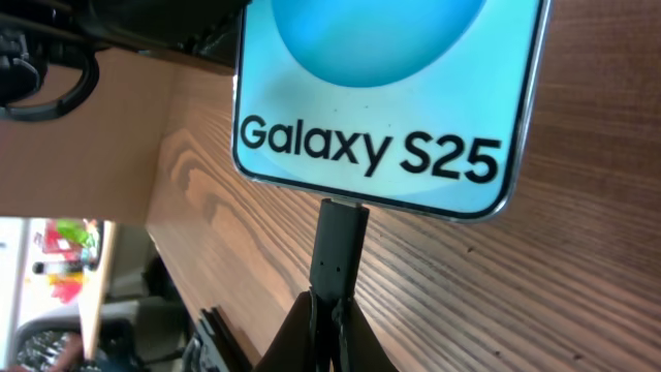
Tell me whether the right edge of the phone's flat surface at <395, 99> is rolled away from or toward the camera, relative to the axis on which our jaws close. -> Toward.
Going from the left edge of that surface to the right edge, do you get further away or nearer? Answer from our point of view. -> Nearer.
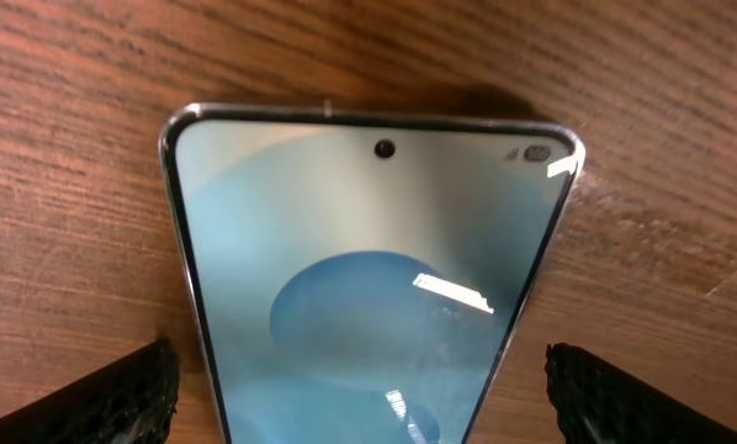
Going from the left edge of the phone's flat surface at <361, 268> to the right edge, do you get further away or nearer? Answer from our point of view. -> Further away.
